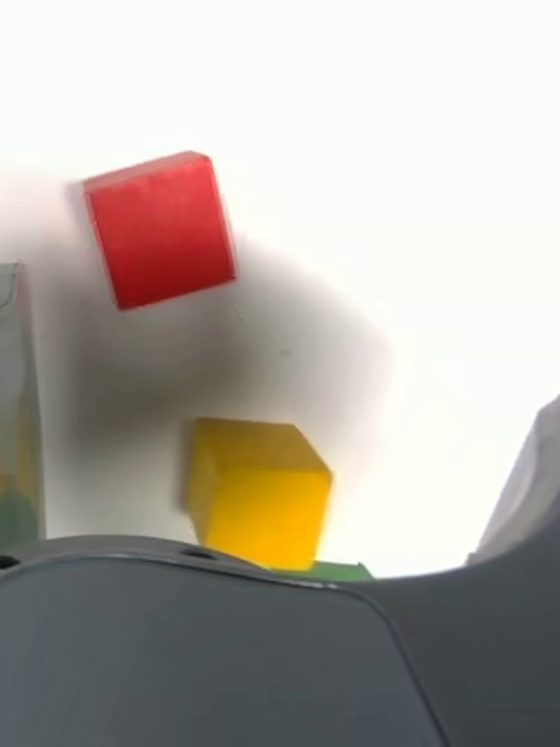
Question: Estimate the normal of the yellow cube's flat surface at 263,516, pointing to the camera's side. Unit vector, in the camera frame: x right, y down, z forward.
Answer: x=0.28, y=0.34, z=-0.90

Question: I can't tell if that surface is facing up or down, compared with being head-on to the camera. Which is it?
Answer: down

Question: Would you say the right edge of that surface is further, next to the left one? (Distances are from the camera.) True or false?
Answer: true

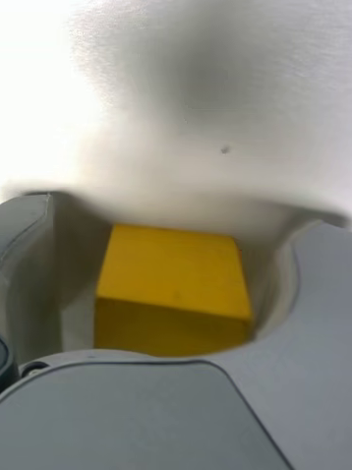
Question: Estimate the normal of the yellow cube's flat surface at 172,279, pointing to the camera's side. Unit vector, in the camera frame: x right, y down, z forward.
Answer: x=0.13, y=-0.82, z=-0.56

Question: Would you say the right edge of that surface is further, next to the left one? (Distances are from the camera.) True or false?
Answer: true

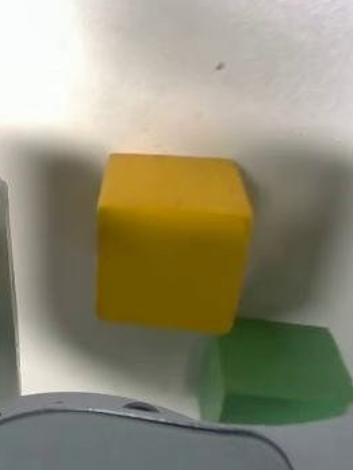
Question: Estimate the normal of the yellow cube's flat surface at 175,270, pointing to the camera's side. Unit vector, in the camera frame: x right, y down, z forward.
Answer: x=0.03, y=0.50, z=-0.87

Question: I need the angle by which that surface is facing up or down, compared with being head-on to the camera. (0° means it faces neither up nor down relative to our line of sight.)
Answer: down by 34°

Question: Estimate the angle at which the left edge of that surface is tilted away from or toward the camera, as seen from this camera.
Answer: toward by 2°

